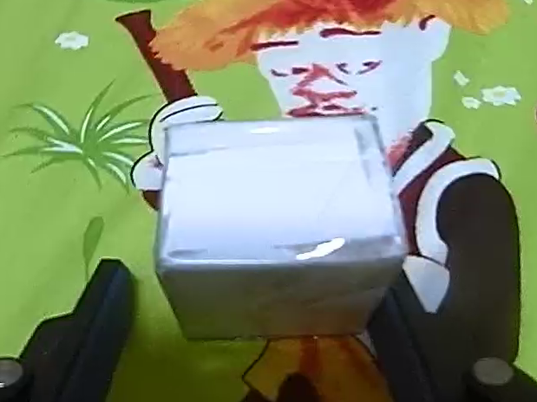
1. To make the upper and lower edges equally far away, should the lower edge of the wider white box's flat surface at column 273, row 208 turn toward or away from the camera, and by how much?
turn it away from the camera by 30°
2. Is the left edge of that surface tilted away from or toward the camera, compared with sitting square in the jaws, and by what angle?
away by 3°
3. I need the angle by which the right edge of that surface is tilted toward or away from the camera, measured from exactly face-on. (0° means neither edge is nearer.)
0°
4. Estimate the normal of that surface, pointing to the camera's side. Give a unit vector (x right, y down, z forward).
x=-0.01, y=-0.50, z=-0.86
